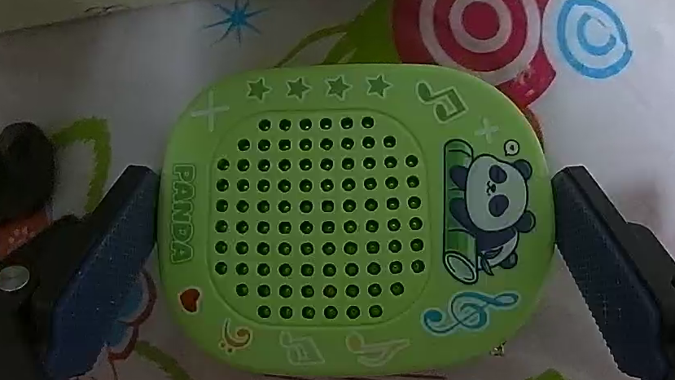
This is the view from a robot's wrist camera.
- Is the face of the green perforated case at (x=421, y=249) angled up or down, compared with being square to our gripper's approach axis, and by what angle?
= up by 41°
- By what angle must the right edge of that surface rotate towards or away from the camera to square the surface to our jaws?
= turn it away from the camera by 1°
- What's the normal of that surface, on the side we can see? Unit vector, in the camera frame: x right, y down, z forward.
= (-0.04, -0.15, -0.99)
